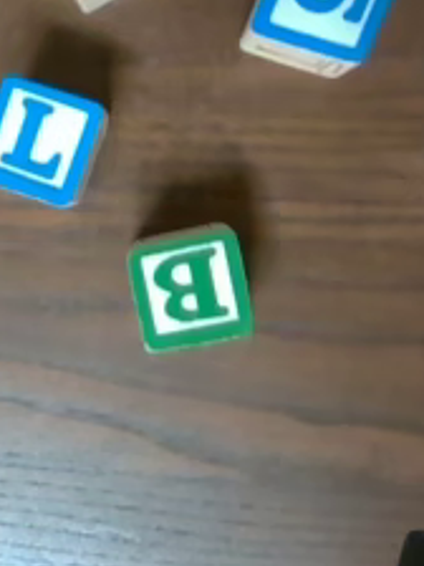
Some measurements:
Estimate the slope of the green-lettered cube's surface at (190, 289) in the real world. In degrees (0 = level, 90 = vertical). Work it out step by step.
Normal (right, down, forward): x=0.06, y=0.12, z=-0.99
Up: x=0.06, y=0.12, z=-0.99
Result: 0°
